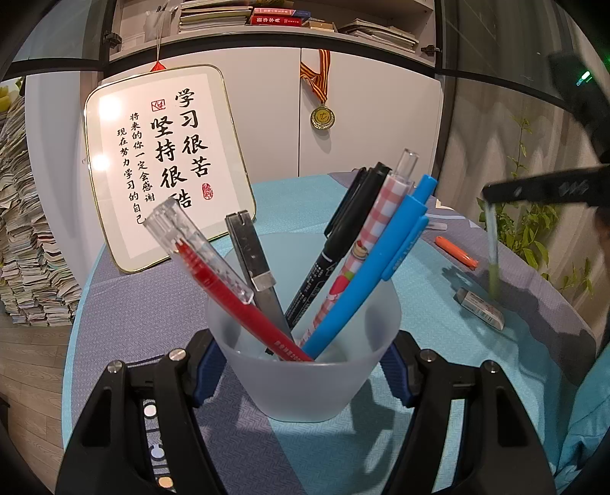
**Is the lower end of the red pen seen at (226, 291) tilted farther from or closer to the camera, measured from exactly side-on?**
farther from the camera

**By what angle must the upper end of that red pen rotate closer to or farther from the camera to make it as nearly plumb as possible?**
turn it closer to the camera by 14°

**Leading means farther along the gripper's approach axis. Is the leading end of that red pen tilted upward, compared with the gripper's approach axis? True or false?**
false

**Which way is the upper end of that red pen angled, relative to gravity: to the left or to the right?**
to the left

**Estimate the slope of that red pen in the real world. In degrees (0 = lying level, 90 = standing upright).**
60°

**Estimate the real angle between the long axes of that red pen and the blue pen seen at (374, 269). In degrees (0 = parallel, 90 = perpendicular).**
52°

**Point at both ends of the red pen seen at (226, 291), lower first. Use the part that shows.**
(306, 367) and (157, 206)

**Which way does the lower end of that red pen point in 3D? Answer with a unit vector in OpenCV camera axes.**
x=0.47, y=0.74, z=0.48

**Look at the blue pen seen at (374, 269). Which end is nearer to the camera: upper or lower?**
the upper end

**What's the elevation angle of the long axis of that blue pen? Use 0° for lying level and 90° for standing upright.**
66°

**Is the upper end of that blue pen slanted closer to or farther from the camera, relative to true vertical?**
farther from the camera

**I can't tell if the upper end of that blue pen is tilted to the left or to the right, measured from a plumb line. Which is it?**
to the right

